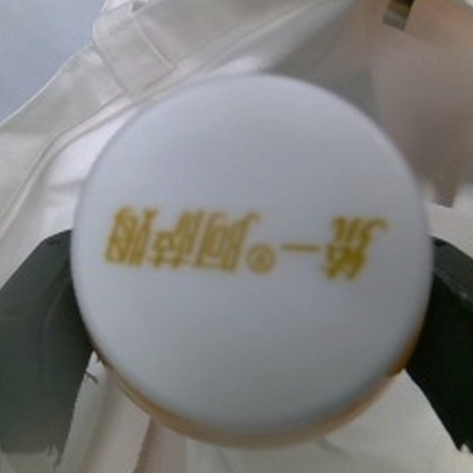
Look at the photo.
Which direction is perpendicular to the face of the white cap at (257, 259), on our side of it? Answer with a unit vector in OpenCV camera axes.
(0.02, -0.21, -0.98)
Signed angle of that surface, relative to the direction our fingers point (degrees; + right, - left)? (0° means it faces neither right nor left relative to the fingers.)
-5
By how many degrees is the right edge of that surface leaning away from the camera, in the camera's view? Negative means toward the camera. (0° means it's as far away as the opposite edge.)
4
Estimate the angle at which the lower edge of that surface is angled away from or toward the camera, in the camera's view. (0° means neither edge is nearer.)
9 degrees toward the camera
